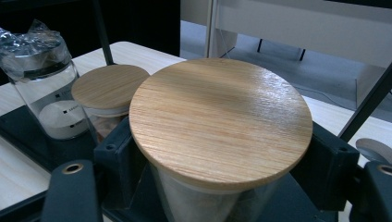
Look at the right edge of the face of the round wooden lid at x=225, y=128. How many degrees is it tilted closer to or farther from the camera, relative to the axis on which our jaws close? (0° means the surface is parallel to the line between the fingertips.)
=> 0°
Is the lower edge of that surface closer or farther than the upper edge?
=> closer
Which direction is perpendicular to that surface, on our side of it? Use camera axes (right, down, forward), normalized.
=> [0.01, -0.71, -0.70]
